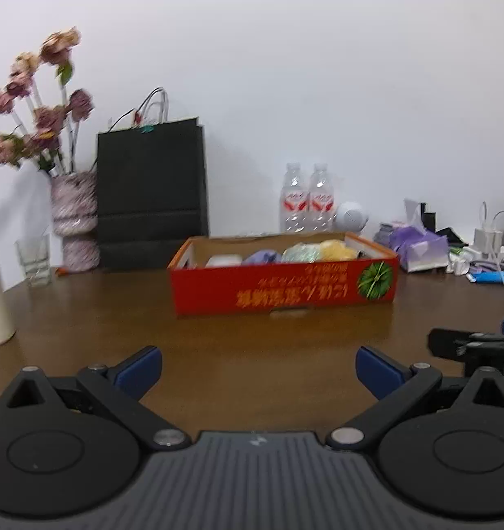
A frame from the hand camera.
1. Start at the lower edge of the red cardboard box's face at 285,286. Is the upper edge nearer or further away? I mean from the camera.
Nearer.
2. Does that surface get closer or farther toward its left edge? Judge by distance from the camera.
Closer.
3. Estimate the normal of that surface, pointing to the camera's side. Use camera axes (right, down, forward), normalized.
x=0.08, y=0.30, z=-0.95
